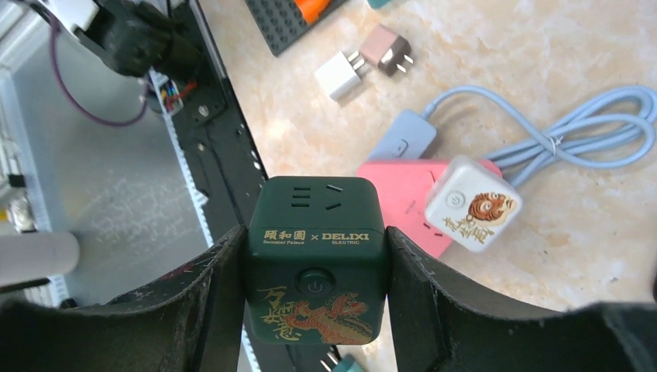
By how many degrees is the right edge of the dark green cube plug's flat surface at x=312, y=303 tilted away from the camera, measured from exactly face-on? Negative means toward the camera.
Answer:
-3
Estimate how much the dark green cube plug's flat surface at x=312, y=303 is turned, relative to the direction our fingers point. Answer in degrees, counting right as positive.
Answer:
0
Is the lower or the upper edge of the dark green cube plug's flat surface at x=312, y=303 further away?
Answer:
The lower edge
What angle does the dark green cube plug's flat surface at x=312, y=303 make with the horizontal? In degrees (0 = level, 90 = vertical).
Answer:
36°
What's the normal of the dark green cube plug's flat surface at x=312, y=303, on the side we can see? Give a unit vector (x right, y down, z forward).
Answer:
x=0.00, y=0.44, z=-0.90
